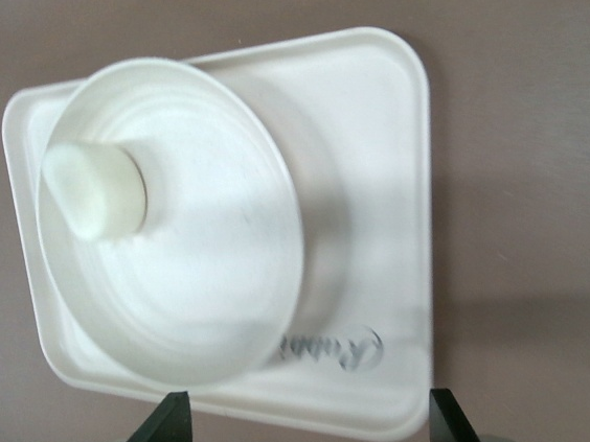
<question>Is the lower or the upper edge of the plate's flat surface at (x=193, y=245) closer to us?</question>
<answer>upper</answer>
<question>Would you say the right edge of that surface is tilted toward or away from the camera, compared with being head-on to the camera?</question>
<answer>toward</answer>
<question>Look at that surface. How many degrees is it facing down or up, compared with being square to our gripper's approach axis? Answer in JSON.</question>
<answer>{"direction": "down", "degrees": 5}</answer>
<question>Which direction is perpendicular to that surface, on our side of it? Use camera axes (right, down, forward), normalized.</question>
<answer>x=-0.43, y=0.13, z=-0.89</answer>
